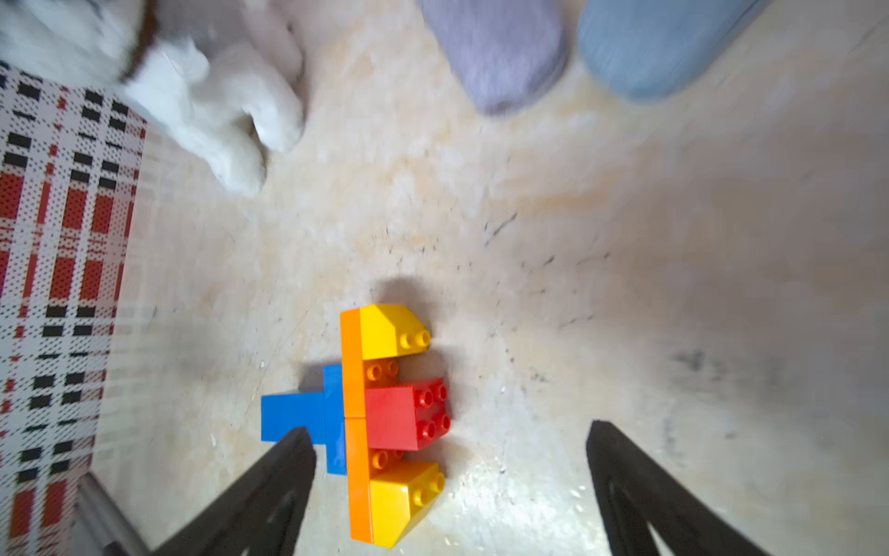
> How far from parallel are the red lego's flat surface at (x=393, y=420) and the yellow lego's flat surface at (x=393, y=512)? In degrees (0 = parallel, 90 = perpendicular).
3 degrees
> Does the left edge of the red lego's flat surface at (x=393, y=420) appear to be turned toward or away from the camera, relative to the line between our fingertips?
away from the camera
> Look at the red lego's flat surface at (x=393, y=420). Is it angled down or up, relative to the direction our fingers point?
up
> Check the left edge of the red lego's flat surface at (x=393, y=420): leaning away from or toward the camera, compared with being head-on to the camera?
away from the camera
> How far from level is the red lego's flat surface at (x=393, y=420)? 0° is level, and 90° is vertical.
3 degrees
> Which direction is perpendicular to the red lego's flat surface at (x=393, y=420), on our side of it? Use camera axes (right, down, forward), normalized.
x=-0.48, y=-0.09, z=-0.87
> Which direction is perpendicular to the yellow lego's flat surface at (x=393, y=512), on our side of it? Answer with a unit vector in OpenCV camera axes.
x=-0.52, y=-0.10, z=-0.85
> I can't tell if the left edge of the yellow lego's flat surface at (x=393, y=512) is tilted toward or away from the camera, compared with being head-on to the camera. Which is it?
away from the camera
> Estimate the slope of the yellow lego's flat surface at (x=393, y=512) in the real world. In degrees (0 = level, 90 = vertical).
1 degree
